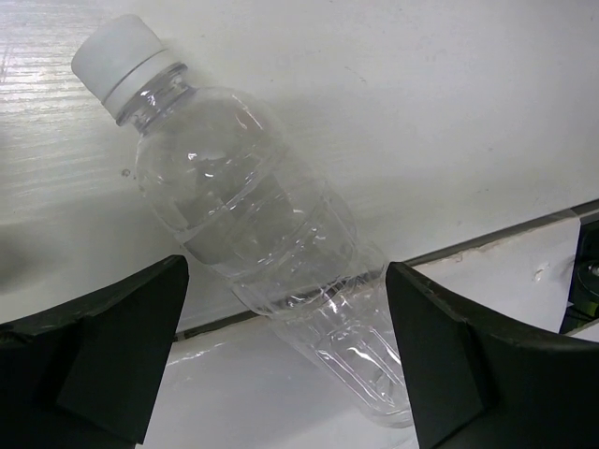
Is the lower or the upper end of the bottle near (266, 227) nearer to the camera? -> Upper
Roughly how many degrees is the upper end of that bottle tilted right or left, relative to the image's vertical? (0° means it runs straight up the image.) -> Left by 39°
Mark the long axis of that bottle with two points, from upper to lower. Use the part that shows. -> (102, 26) and (419, 414)
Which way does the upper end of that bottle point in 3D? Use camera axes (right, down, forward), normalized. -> (-0.55, -0.73, -0.41)
